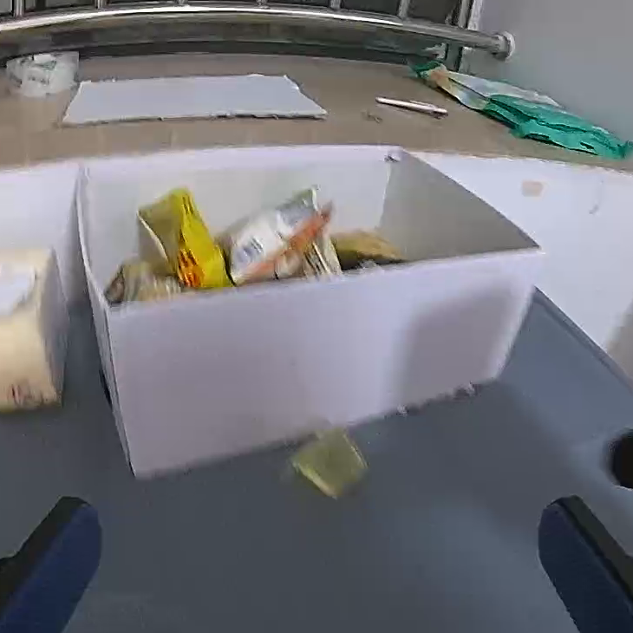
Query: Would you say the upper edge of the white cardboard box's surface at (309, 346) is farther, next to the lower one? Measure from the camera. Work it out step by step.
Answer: Normal (right, down, forward): x=0.43, y=0.57, z=-0.70
Result: No.
